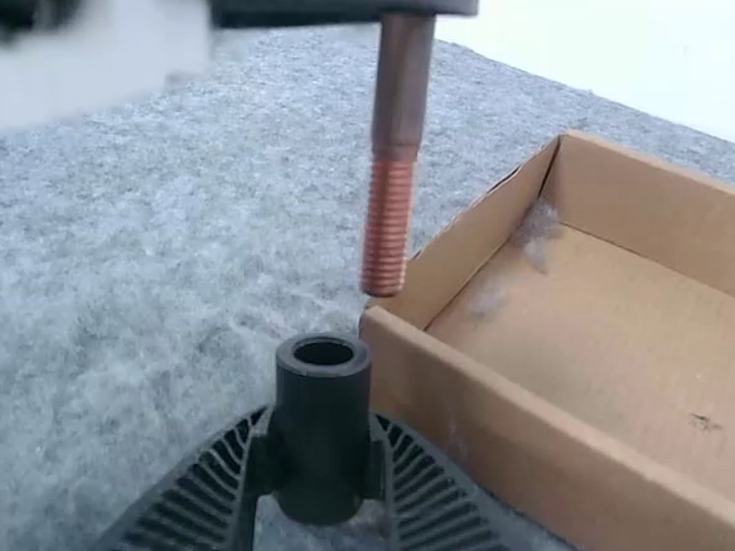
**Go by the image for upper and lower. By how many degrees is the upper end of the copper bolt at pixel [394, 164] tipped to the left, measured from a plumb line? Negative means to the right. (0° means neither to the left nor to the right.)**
3

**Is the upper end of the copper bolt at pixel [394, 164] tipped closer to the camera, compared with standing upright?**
Nope.

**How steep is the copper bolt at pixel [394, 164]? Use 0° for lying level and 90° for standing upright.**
67 degrees.

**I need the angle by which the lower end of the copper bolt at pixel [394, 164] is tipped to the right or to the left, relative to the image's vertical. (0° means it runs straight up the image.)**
Left by 6 degrees.

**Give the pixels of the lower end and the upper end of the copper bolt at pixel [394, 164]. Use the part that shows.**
[381, 297] and [409, 14]

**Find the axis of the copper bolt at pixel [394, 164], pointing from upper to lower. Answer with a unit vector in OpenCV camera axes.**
x=-0.09, y=0.96, z=0.28

